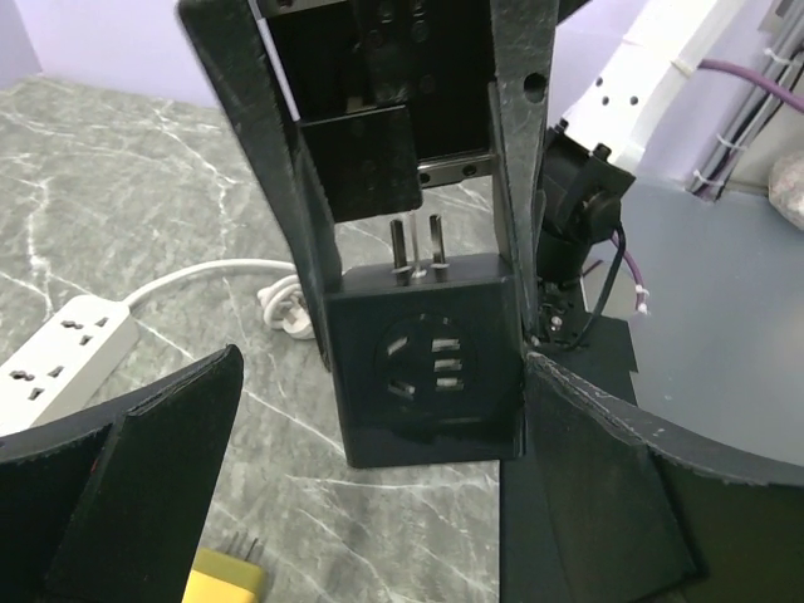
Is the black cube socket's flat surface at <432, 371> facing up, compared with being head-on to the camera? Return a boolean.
False

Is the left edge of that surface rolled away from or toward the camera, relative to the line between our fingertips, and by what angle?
5° away.

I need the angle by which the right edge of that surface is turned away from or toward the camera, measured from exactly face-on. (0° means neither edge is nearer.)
2° toward.

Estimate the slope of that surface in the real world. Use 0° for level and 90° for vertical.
61°.

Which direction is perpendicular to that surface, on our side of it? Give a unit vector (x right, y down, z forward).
[-0.09, 0.24, -0.97]

